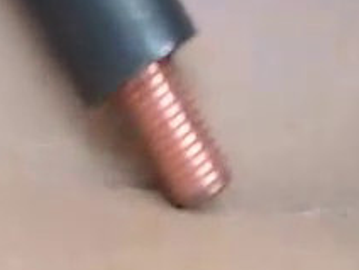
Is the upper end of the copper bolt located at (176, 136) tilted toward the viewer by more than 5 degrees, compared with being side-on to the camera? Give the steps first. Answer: Ends: upper (142, 70); lower (209, 200)
Axis, lower to upper (right, down, forward): (-0.46, -0.85, -0.25)
Result: Yep.
